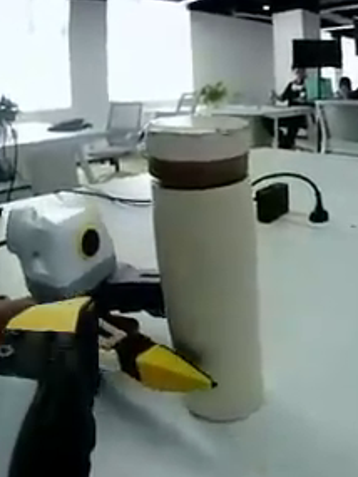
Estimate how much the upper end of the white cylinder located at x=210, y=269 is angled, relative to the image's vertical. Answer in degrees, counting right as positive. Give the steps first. Ends: upper x=187, y=116; lower x=239, y=419
Result: -10
